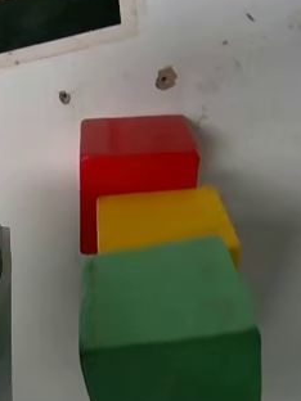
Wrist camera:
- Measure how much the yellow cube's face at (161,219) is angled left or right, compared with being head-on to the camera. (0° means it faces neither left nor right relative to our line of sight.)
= Right by 2 degrees.
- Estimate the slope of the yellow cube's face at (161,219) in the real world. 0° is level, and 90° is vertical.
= 87 degrees.
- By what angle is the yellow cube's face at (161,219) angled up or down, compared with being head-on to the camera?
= Up by 58 degrees.
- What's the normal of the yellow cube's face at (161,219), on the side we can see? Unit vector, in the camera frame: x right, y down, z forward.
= (0.00, -0.87, -0.50)
